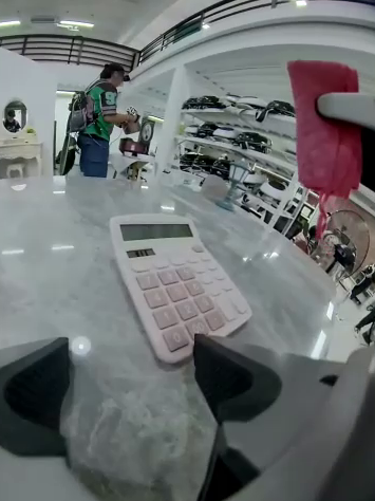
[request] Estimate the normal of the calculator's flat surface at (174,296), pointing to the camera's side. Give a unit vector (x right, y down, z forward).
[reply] x=0.44, y=-0.70, z=-0.56
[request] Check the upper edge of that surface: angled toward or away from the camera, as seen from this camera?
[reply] away from the camera
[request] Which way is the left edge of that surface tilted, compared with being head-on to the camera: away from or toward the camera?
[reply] toward the camera
